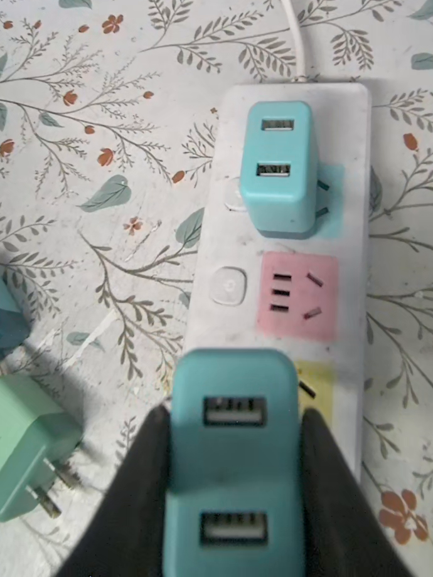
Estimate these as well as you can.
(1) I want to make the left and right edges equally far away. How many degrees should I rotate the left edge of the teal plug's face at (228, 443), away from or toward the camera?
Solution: turn it toward the camera by 4 degrees
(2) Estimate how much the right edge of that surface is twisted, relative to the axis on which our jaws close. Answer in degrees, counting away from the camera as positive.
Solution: -3
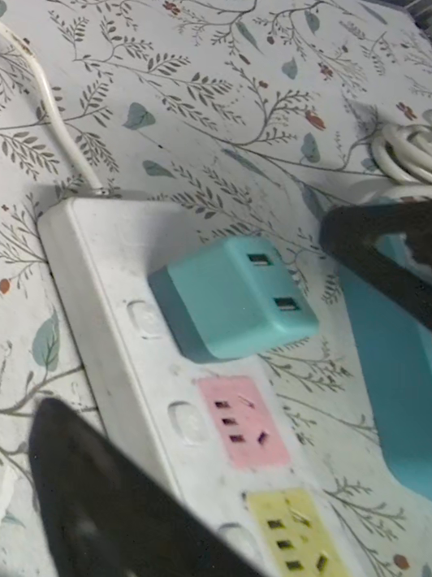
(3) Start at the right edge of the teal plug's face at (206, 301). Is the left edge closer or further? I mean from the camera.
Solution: further
